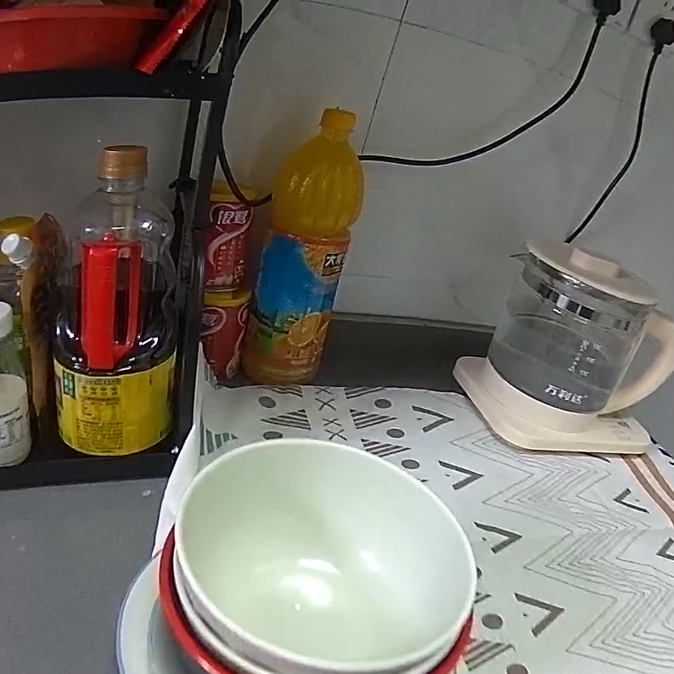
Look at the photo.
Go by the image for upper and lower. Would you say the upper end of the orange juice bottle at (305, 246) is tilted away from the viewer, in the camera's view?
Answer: no
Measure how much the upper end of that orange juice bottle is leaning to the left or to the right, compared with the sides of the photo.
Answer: right by 13°
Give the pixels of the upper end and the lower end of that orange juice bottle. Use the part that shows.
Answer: (339, 109) and (276, 385)
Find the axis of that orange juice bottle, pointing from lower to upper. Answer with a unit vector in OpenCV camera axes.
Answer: x=0.21, y=-0.91, z=-0.36
